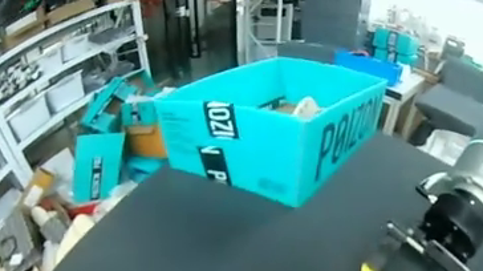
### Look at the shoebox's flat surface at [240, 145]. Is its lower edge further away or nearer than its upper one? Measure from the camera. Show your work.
Normal (right, down, forward): (-0.58, 0.40, -0.71)
Result: Further away.

